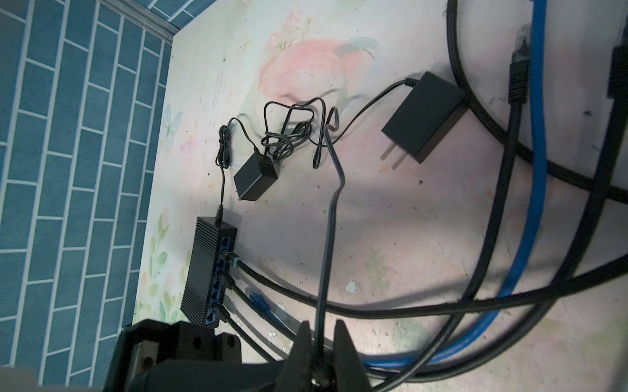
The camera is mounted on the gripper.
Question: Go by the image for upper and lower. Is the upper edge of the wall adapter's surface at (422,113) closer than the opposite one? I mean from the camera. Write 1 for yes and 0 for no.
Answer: 0

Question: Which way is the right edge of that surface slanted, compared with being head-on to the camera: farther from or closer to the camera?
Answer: closer

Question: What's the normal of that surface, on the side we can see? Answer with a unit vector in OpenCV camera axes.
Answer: x=-0.62, y=-0.14, z=-0.77

